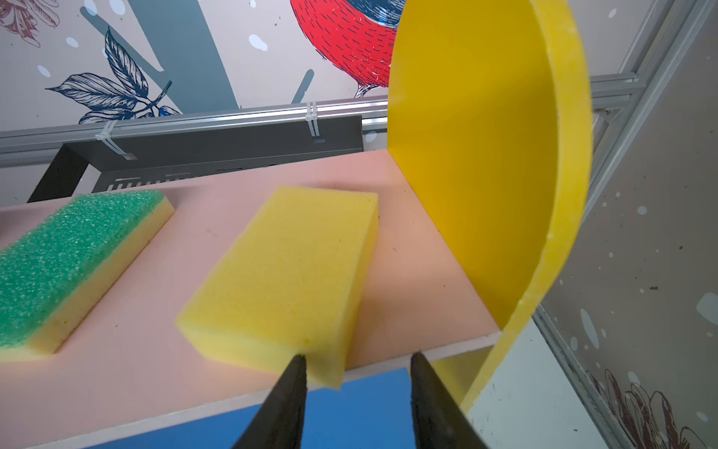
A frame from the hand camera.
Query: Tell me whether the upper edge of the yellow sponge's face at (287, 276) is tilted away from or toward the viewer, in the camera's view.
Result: Away
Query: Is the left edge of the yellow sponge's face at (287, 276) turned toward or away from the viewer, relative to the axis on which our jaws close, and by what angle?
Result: Away by 3°
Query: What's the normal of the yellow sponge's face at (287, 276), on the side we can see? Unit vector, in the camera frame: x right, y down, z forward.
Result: [-0.05, -0.74, -0.68]
